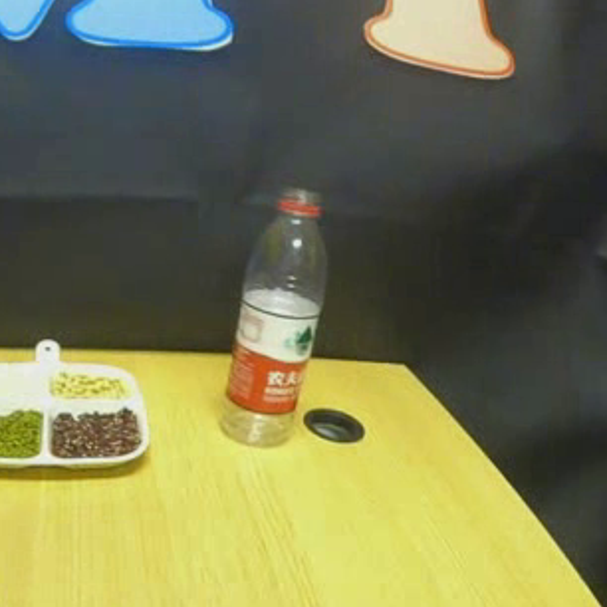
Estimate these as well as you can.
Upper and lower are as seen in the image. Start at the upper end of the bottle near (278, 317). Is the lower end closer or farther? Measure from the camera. Farther.
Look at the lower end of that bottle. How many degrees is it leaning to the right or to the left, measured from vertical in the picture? 11° to the left.
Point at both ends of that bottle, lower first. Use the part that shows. (250, 445) and (301, 189)
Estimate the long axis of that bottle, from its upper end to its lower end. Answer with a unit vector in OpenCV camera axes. [-0.19, 0.97, 0.12]
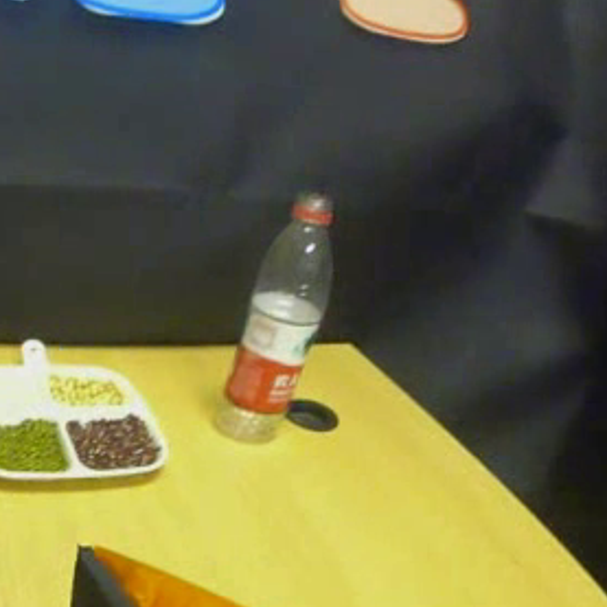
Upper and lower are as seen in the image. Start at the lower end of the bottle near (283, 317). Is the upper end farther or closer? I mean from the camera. Closer.
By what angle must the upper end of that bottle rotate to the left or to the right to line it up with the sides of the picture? Turn it 17° to the left.
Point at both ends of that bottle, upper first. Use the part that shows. (315, 192) and (240, 440)
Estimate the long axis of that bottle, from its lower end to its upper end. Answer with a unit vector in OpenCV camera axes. [0.26, -0.95, -0.18]
